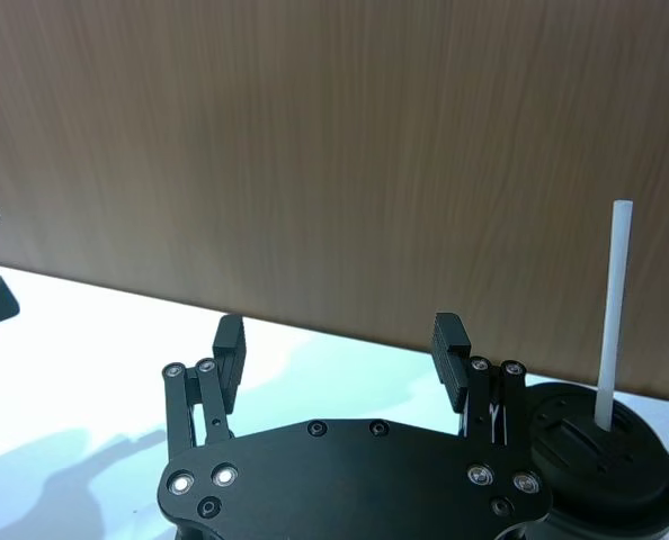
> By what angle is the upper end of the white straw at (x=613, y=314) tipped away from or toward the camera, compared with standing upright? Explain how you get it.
Ends: upper (x=623, y=200); lower (x=601, y=429)
Axis, lower to upper (right, down, forward): x=-0.09, y=-0.95, z=-0.29
Up: x=0.00, y=-0.84, z=-0.54
Result: away from the camera by 9°
